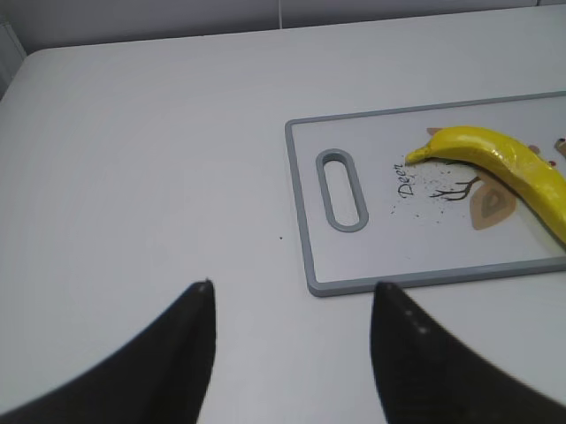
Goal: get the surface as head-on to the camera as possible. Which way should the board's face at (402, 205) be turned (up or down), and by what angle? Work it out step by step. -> Normal (right, down, forward): [-0.06, -0.62, -0.78]
Result: Turn it 40° down
